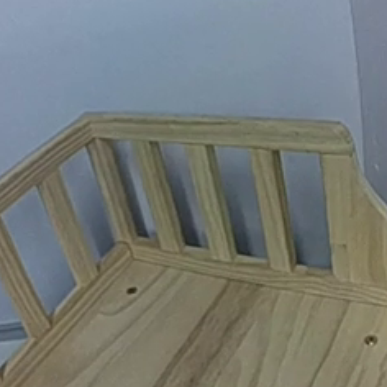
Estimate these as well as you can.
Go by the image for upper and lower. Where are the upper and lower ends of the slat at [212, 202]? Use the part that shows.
[198, 142] and [226, 261]

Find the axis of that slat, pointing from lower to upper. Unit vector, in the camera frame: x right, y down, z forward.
x=-0.22, y=-0.88, z=-0.42

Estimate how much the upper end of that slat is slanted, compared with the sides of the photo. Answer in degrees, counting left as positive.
13

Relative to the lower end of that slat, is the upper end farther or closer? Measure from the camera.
Closer

